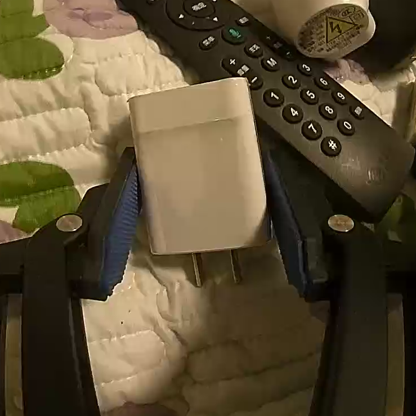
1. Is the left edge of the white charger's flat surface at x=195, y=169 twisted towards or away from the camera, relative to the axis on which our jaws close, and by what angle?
away from the camera by 12 degrees
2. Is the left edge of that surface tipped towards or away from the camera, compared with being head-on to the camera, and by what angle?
away from the camera by 12 degrees
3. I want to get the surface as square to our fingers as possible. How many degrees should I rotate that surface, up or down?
turn it down by 28 degrees
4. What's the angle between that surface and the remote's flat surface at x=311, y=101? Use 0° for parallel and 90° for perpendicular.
27 degrees
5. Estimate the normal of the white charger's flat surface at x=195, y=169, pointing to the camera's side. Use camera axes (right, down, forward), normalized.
(-0.18, 0.17, -0.97)
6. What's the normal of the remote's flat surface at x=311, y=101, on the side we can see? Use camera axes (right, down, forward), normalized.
(0.09, -0.22, -0.97)
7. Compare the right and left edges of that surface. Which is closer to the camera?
the left edge
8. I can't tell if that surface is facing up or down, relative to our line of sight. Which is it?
up
